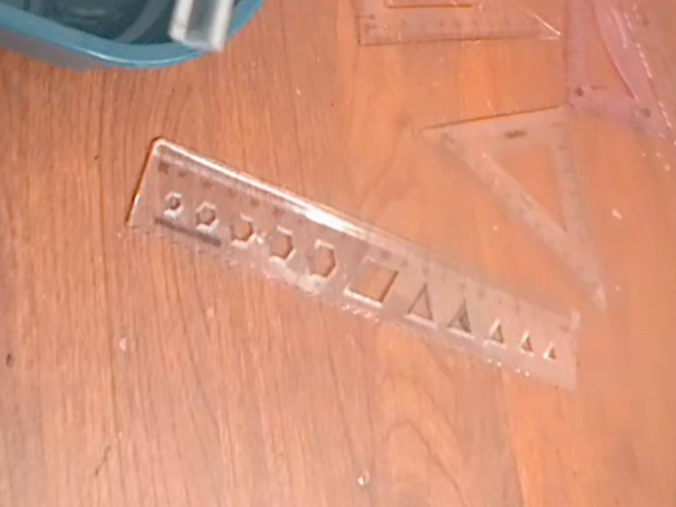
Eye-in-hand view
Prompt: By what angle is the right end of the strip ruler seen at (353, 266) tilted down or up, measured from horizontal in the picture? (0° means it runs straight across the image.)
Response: 23° down.

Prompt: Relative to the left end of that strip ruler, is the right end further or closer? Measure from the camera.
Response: Further.

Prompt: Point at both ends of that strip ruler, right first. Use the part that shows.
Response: (581, 362) and (139, 176)

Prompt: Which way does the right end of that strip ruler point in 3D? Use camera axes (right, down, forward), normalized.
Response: [0.83, 0.31, 0.46]

